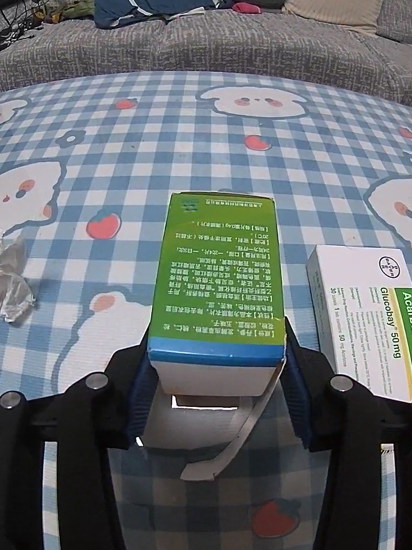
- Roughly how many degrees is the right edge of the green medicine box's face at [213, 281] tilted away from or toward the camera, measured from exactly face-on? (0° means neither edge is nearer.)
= 4° away from the camera
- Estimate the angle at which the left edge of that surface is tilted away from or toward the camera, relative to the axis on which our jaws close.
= 5° toward the camera
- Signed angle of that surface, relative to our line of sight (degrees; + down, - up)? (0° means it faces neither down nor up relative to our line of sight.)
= -29
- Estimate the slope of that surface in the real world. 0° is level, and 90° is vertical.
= 1°
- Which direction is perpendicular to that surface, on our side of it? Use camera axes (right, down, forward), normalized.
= [0.04, -0.49, -0.87]
